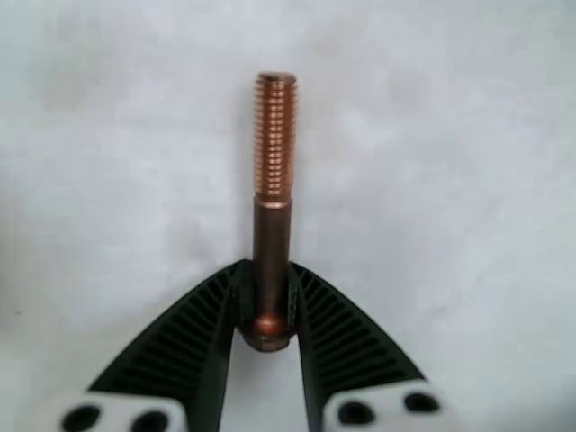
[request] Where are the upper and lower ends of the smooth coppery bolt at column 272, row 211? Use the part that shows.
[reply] column 275, row 72 and column 269, row 350
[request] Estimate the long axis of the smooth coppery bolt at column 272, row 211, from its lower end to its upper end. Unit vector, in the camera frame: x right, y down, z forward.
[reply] x=0.04, y=-0.89, z=-0.46
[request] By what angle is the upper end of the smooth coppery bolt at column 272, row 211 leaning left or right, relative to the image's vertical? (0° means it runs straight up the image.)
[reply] 1 degree right.
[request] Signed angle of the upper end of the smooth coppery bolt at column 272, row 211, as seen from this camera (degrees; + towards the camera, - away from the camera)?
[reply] 30
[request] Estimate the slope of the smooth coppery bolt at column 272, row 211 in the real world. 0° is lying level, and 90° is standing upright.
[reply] 3 degrees.
